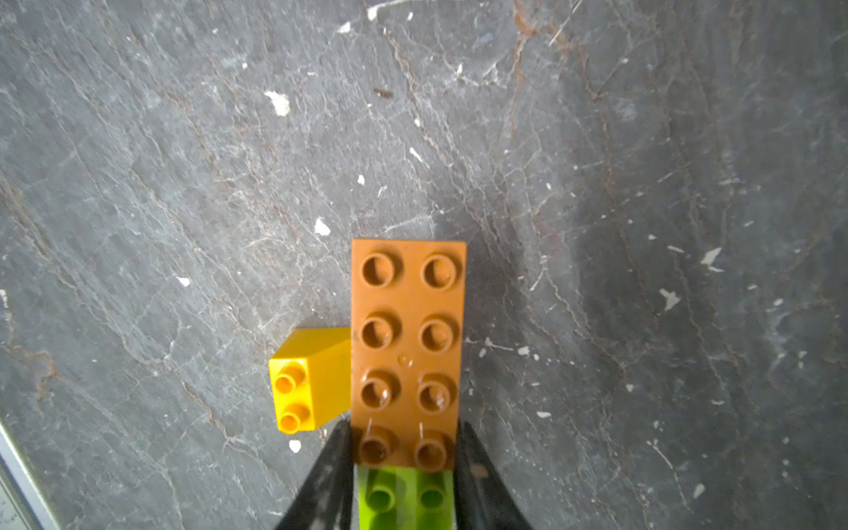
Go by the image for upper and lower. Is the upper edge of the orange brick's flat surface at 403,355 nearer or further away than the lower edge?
Nearer
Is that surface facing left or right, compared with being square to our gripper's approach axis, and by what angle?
2 degrees left
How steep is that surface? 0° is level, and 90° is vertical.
9 degrees
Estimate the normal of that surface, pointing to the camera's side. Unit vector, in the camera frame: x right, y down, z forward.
x=0.02, y=0.07, z=-1.00
